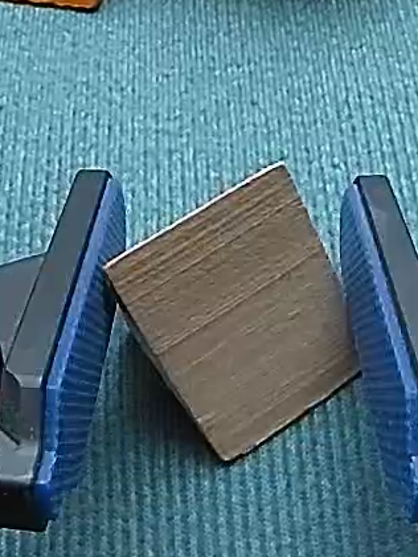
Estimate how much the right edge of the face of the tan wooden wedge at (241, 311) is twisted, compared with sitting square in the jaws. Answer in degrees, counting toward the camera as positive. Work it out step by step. Normal (right, down, forward): [0.34, 0.31, -0.89]
Line between the fingertips: [1.00, 0.01, -0.01]
Result: -21
